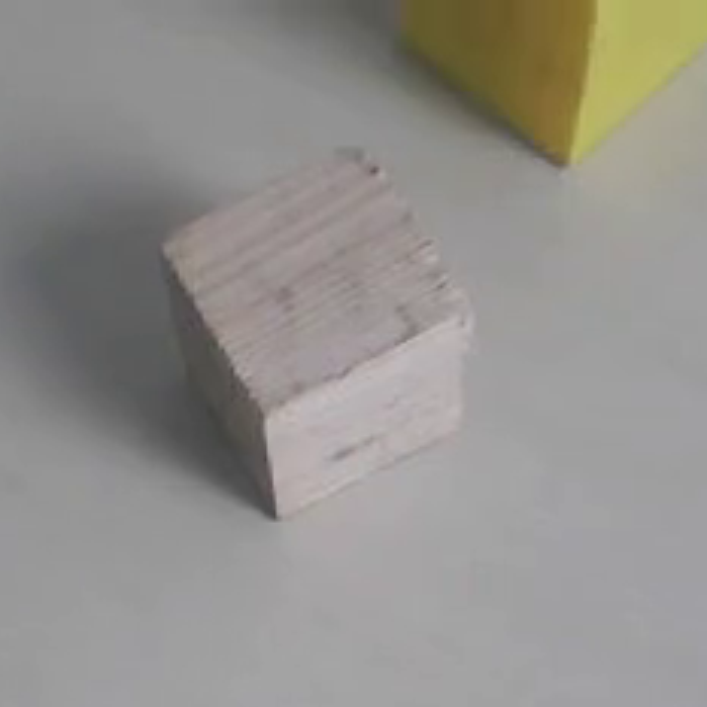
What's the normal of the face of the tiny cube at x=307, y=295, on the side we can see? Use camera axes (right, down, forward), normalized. [-0.02, -0.51, -0.86]
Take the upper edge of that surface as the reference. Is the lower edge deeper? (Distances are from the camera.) no
